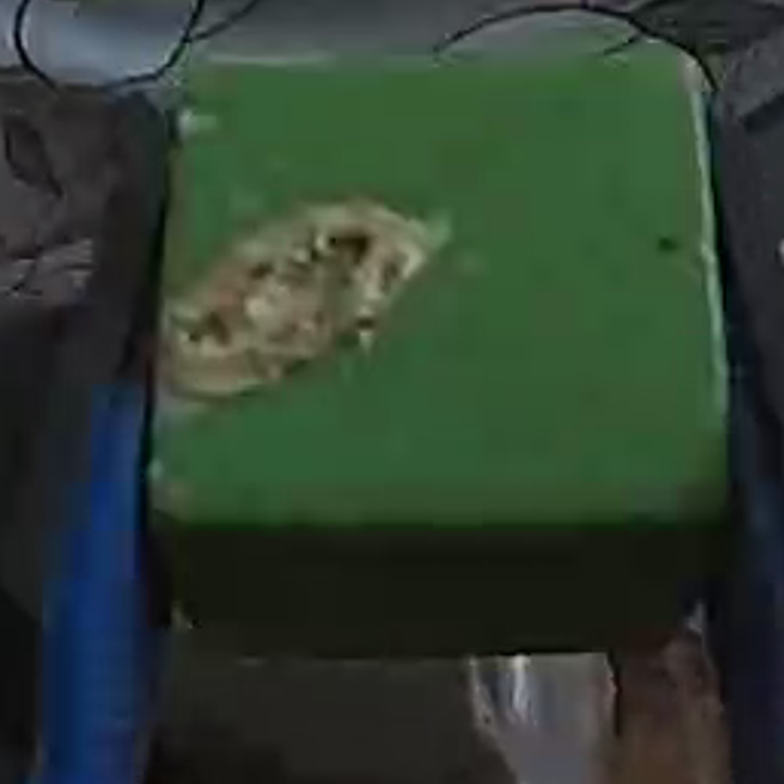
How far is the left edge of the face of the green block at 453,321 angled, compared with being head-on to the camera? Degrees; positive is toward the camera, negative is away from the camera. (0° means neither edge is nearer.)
-4

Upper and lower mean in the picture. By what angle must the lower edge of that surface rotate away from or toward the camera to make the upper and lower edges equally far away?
turn it away from the camera by 29 degrees

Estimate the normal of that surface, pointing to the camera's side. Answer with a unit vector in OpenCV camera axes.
x=-0.09, y=-0.45, z=-0.89

